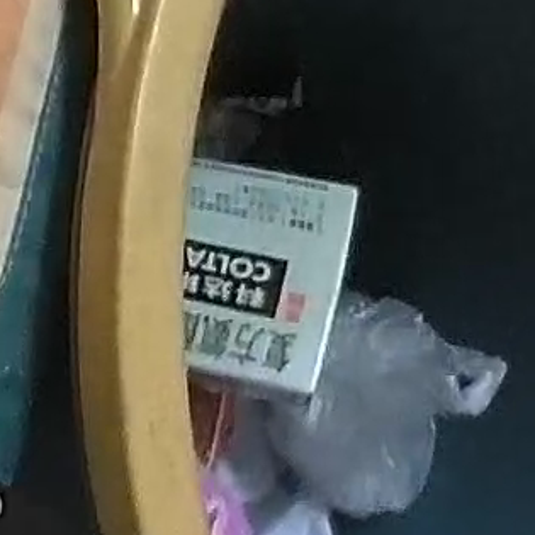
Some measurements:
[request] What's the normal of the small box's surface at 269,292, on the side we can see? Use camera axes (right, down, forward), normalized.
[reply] x=0.05, y=-0.36, z=-0.93
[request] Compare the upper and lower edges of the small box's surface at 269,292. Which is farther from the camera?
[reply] The upper edge.
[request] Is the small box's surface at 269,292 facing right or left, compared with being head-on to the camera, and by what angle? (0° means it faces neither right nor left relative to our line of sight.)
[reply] Right by 3 degrees.
